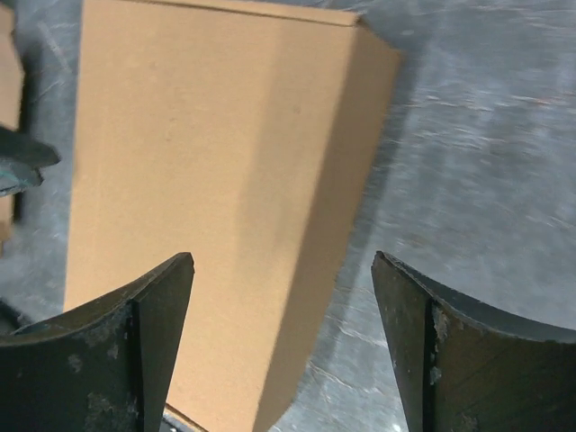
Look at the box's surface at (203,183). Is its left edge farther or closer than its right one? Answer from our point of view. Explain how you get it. Normal (right, down, forward): [-0.42, 0.15, -0.90]
Result: Farther
